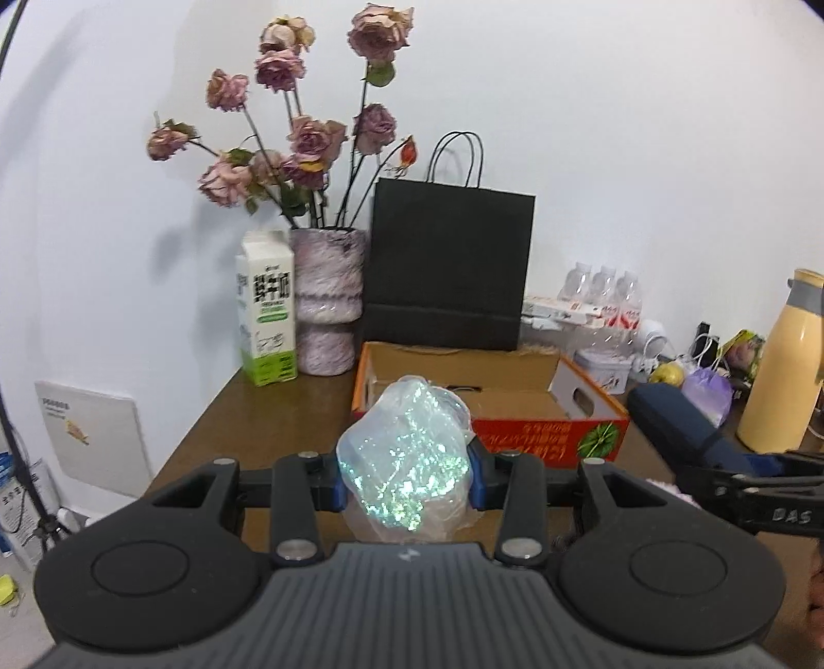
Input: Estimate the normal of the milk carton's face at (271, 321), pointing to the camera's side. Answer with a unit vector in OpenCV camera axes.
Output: x=0.66, y=0.26, z=-0.71
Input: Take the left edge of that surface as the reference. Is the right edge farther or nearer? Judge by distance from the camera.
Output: farther
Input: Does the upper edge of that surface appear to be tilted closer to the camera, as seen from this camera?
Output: yep
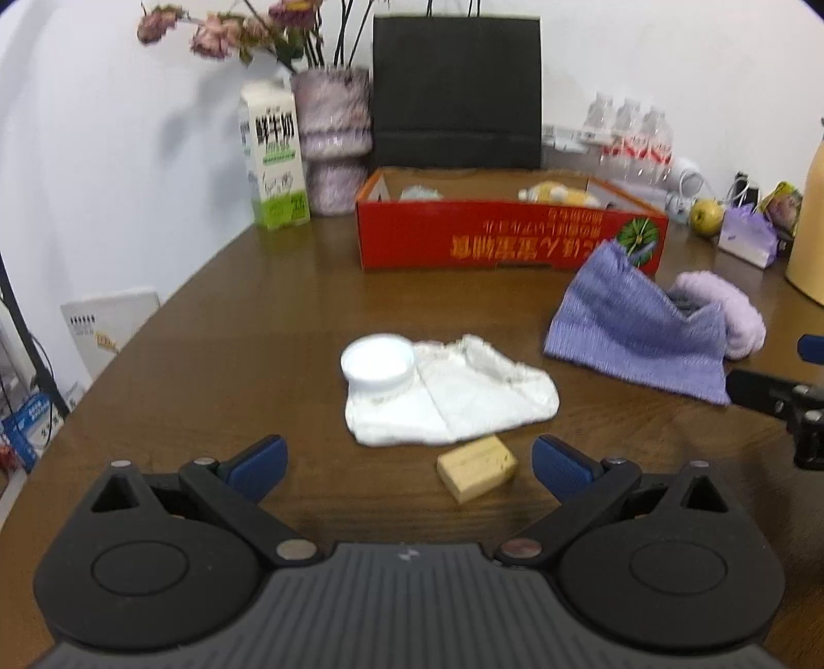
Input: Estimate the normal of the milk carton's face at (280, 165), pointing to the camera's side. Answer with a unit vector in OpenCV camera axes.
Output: x=0.61, y=0.39, z=-0.69
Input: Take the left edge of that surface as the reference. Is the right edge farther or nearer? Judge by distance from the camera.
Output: farther
